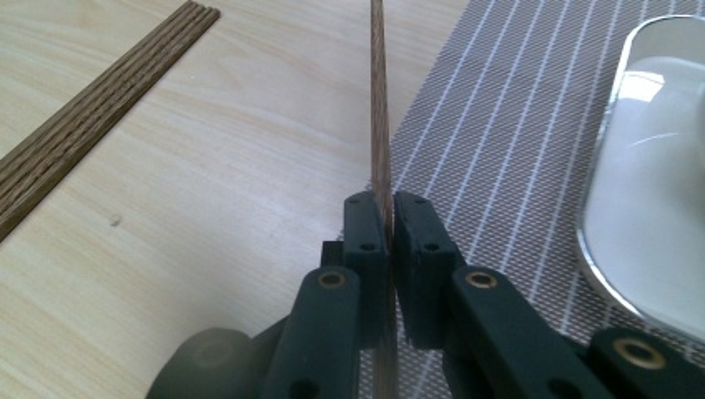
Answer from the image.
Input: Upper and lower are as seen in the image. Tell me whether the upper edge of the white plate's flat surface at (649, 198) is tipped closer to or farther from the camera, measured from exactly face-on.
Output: farther
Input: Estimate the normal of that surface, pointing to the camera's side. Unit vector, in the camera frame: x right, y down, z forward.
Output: x=-0.04, y=-0.43, z=-0.90
